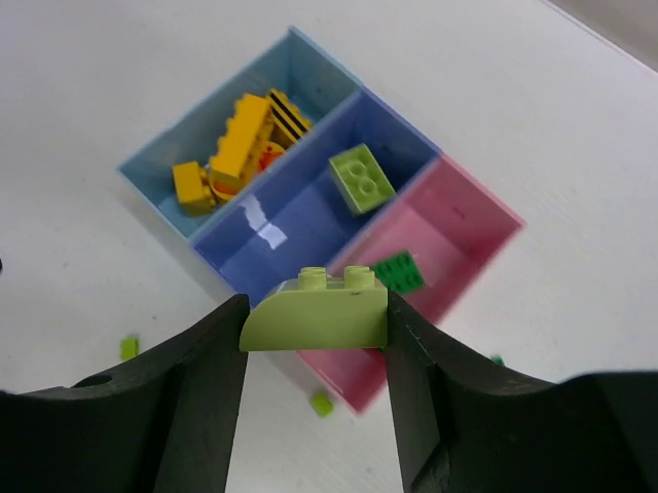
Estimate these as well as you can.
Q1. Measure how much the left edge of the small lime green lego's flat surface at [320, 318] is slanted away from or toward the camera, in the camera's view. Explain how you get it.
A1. Normal (right, down, forward): [0.04, 0.09, -0.99]
Result: 1 degree toward

